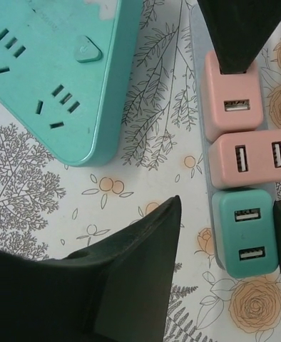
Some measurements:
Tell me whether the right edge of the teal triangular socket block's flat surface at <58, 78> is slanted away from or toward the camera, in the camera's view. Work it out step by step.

Normal (right, down, forward): [-0.28, 0.07, -0.96]
Result: Toward the camera.

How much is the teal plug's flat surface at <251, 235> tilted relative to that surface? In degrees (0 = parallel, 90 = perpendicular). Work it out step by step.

Normal (right, down, forward): [-0.19, -0.04, -0.98]
Other normal: [-0.28, 0.07, -0.96]
Result: 8°.

